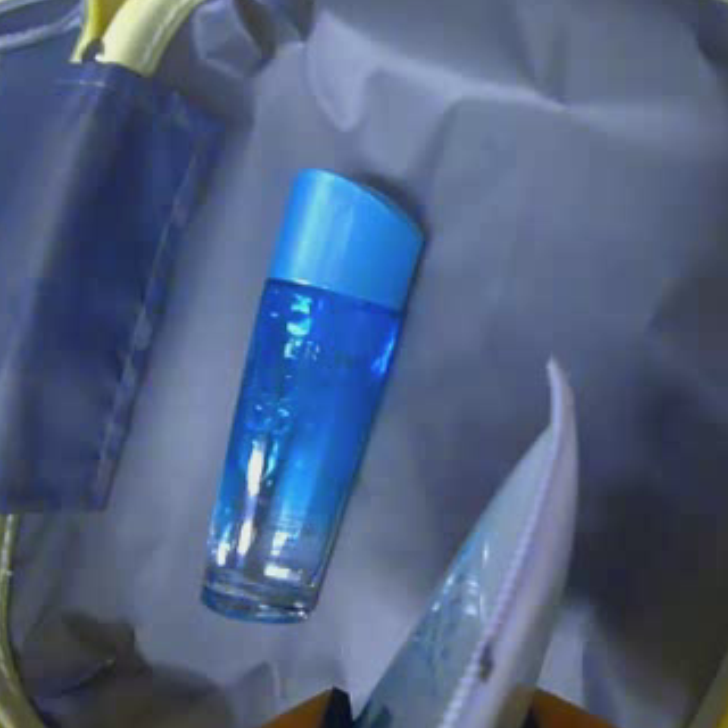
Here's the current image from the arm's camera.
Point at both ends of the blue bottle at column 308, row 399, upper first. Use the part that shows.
column 364, row 179 and column 260, row 621
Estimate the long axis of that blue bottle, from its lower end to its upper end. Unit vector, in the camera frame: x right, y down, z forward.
[0.21, -0.98, -0.01]
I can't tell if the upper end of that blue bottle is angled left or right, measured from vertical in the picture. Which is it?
right
